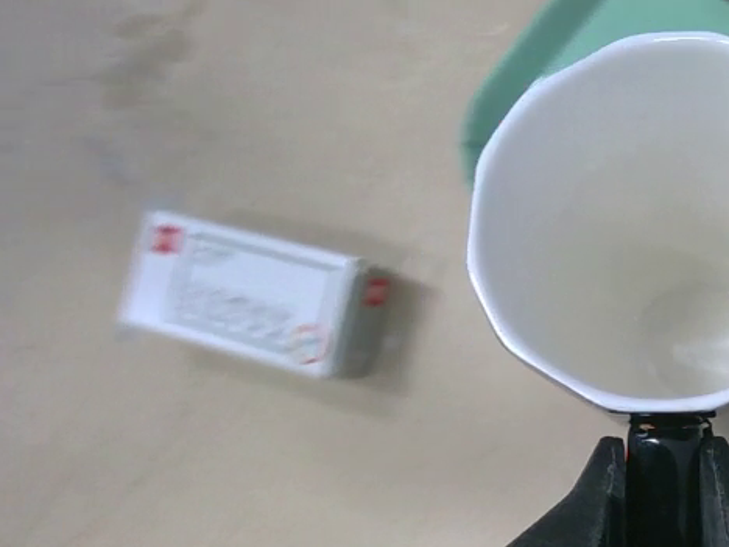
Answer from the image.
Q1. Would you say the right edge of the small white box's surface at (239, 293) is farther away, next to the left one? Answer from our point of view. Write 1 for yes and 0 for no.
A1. 0

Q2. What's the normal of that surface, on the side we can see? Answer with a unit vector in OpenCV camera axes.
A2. x=-0.55, y=-0.18, z=-0.82

